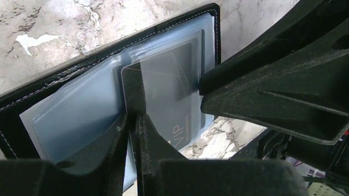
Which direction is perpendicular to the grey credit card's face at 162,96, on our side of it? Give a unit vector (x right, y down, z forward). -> [0.71, 0.28, -0.64]
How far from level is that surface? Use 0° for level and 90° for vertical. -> 3°
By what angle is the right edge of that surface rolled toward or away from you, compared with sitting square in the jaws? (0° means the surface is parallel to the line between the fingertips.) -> away by 38°
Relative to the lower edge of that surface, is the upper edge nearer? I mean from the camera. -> yep
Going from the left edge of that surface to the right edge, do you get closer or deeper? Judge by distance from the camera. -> deeper
